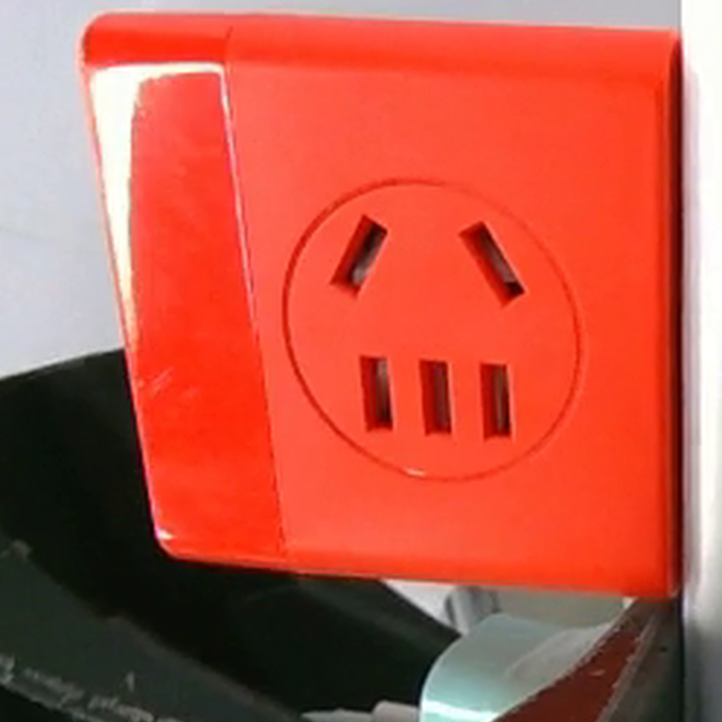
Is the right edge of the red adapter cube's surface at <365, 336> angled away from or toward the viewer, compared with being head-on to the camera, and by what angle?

24 degrees toward the viewer

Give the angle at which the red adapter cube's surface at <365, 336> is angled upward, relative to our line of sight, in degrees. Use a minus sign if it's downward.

-17

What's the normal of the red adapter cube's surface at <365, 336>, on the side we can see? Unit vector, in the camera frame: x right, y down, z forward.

[-0.40, 0.28, -0.87]

